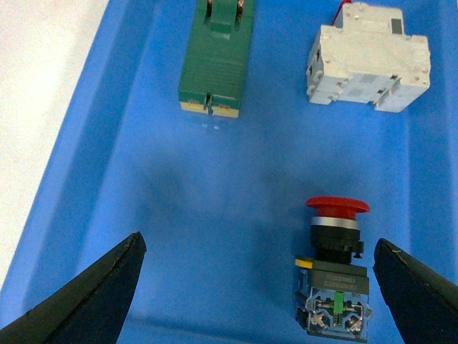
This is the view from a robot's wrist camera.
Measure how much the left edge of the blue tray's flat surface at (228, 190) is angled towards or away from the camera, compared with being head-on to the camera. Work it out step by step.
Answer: Normal (right, down, forward): (0.03, -0.29, -0.96)
Result: 2° towards the camera
